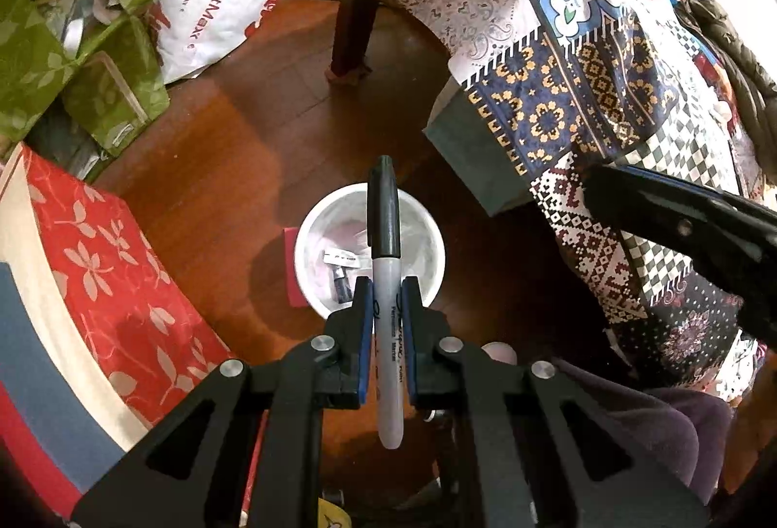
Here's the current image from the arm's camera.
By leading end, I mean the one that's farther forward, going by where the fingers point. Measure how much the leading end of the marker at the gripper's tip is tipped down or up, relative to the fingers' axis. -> 55 degrees up
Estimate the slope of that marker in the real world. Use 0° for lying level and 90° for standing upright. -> 7 degrees
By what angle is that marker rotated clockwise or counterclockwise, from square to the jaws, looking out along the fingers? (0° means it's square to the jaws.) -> 2 degrees counterclockwise
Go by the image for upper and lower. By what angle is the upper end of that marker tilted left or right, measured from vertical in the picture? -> 2 degrees left
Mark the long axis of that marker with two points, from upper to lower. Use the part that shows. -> 383,155 and 391,448
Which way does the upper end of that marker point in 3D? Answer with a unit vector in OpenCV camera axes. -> x=-0.03, y=-0.99, z=0.17
